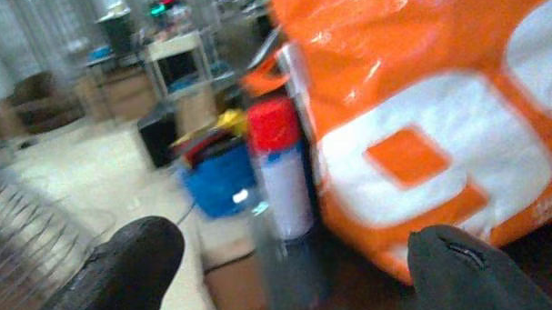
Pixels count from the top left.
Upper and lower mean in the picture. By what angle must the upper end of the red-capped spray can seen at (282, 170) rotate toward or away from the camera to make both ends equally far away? Turn it 28° away from the camera.
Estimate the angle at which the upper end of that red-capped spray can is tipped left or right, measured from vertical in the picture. 12° left.
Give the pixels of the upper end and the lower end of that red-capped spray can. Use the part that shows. (267, 100) and (296, 238)
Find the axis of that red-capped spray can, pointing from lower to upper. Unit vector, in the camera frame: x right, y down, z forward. x=-0.19, y=-0.89, z=-0.42
